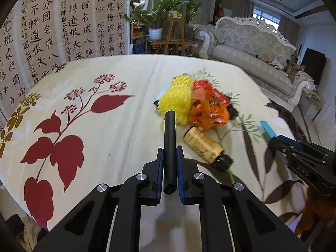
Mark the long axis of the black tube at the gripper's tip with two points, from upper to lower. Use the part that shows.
(170, 110) and (170, 194)

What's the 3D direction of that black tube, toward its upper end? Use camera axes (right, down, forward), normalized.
x=0.01, y=-0.74, z=0.67

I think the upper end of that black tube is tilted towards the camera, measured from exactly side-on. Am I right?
no

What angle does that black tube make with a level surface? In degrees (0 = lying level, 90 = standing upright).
1°

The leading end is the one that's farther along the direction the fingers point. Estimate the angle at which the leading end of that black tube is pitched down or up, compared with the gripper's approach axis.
up by 30°

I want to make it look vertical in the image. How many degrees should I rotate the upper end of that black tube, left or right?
0°

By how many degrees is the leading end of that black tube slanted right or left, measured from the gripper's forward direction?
right by 1°

